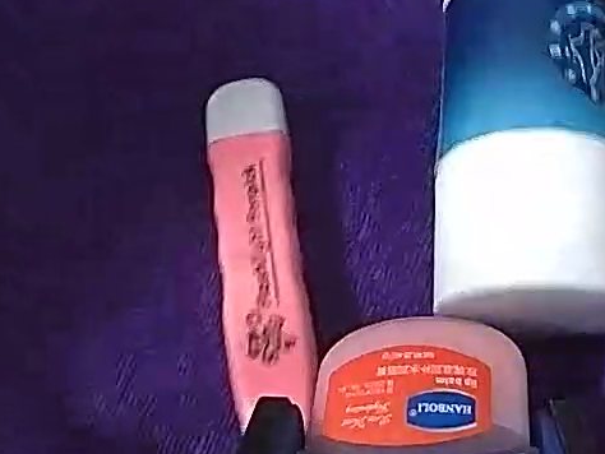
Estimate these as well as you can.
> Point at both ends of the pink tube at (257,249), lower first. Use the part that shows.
(281,418) and (238,80)
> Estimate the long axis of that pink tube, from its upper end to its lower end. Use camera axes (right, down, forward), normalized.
[0.14, 0.92, -0.37]
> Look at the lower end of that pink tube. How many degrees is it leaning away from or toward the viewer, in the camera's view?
Toward by 22°.
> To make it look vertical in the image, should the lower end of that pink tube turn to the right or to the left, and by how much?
Turn it left by 7°.
